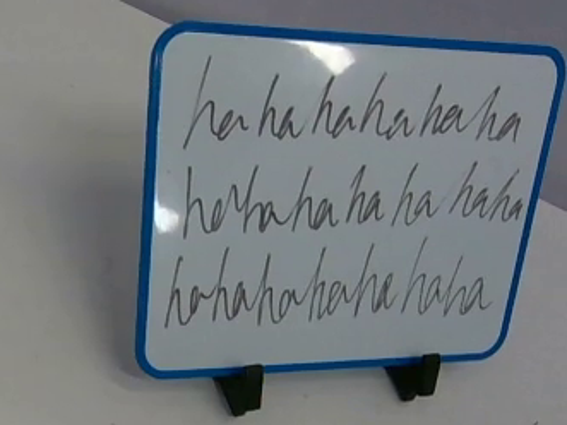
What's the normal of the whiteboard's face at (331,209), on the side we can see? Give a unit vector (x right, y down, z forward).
x=0.56, y=0.05, z=-0.83
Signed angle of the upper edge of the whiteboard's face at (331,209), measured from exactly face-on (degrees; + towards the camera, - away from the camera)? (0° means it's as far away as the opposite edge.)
4
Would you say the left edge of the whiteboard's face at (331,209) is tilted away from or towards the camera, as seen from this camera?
towards the camera
